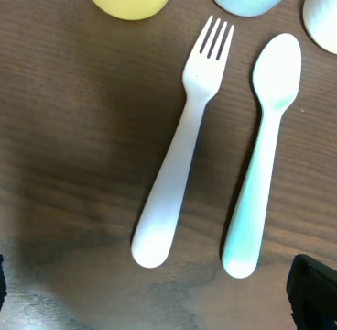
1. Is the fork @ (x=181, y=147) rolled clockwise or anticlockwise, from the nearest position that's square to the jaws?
Clockwise.
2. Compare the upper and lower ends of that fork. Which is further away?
Upper.
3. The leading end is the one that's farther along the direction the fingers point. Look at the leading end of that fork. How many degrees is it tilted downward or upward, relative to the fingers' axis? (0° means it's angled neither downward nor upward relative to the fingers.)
Up by 51 degrees.
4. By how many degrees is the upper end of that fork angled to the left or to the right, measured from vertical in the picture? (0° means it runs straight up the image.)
Right by 17 degrees.
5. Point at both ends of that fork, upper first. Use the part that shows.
(x=221, y=18) and (x=145, y=266)
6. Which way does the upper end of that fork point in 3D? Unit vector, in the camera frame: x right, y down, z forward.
[0.29, -0.93, 0.24]
